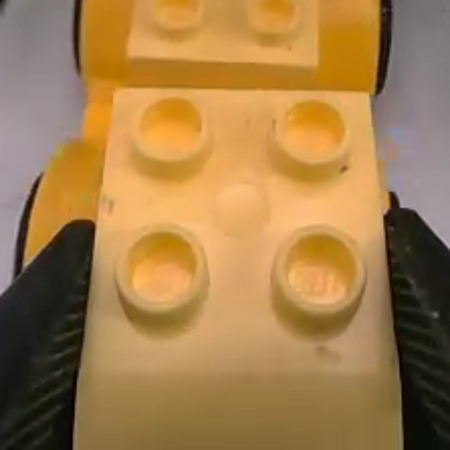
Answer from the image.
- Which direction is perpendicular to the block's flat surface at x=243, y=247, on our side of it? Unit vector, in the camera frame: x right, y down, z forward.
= x=-0.01, y=-0.48, z=-0.88
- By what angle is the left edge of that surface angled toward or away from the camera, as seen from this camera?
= 1° toward the camera
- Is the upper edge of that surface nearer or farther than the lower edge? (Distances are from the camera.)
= Farther
